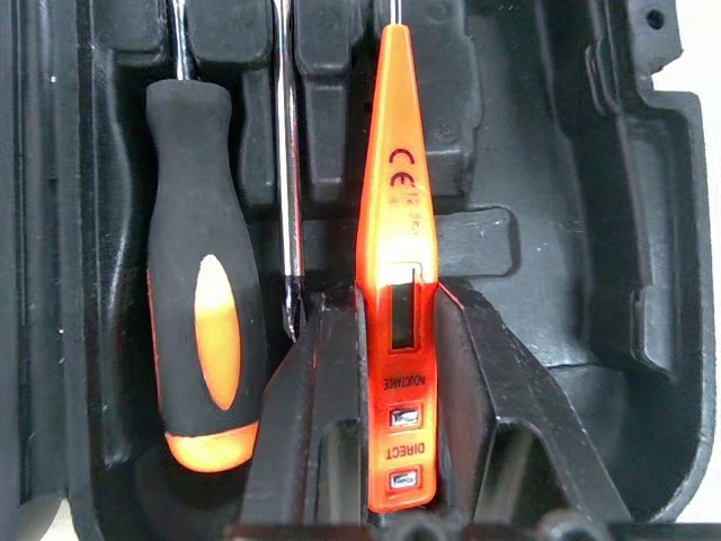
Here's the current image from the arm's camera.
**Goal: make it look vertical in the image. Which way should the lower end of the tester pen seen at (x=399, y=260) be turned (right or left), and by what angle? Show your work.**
Ends: lower (x=406, y=515); upper (x=391, y=0)
Result: Turn it left by 2°.

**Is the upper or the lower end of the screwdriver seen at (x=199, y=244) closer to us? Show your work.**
Ends: lower (x=219, y=470); upper (x=181, y=0)
Axis, upper to lower (right, down, forward): (0.12, 0.98, -0.12)
Result: Lower.

